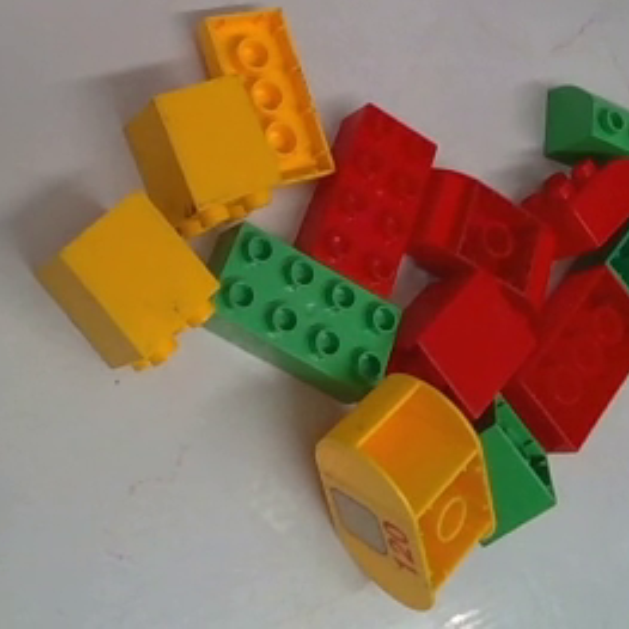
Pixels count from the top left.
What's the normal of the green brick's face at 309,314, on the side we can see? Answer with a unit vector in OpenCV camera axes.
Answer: x=0.46, y=-0.12, z=-0.88
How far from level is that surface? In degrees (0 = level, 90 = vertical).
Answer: 2 deg
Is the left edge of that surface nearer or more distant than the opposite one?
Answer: Nearer
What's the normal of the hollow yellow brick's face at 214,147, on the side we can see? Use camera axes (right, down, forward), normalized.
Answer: x=0.46, y=-0.15, z=-0.88
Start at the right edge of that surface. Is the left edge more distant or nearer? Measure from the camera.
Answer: Nearer
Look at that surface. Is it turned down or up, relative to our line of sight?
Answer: Up
